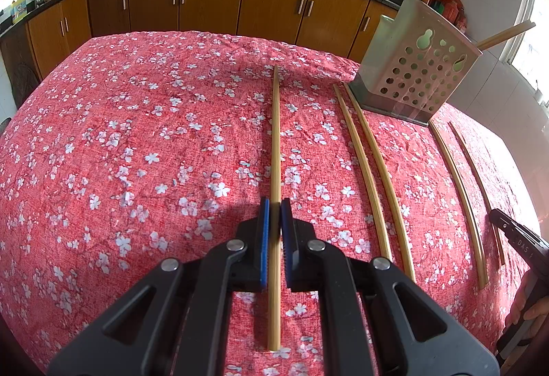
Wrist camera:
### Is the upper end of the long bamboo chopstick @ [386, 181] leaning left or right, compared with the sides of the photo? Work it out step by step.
Ends: upper [345, 84]; lower [411, 283]
Result: left

